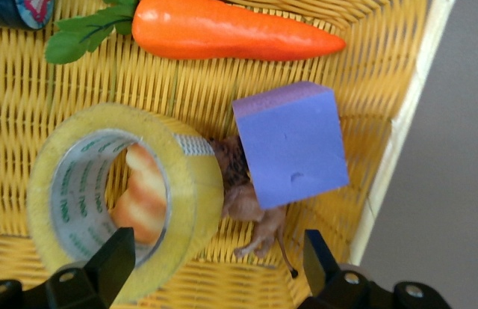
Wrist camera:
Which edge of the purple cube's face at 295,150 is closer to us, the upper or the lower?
Upper

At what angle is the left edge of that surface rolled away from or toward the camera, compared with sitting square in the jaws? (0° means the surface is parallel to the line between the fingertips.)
Away by 4°

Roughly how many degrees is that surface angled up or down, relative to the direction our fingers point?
Down by 3°

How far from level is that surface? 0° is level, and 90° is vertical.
9°

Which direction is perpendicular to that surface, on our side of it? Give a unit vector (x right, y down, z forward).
(-0.06, 0.25, -0.97)

